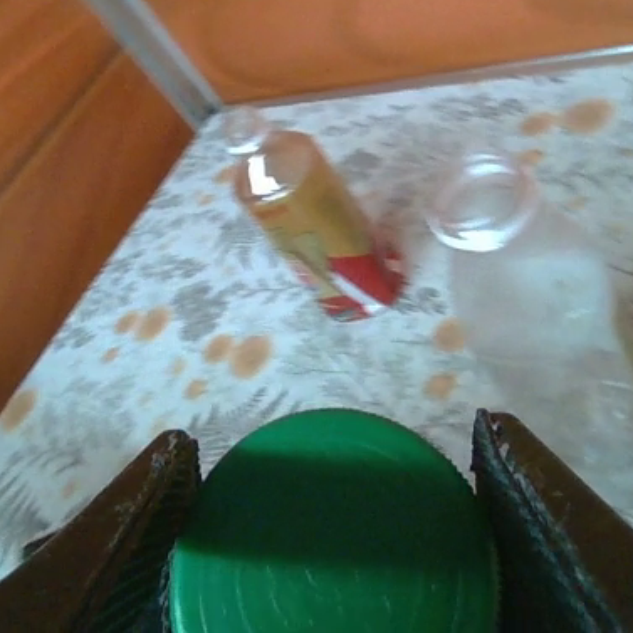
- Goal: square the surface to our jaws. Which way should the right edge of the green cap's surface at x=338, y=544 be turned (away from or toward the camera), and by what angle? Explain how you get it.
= Normal (right, down, forward): [-0.08, -0.41, -0.91]
Line between the fingertips: [1.00, -0.01, -0.02]
Result: Turn it away from the camera by 3 degrees
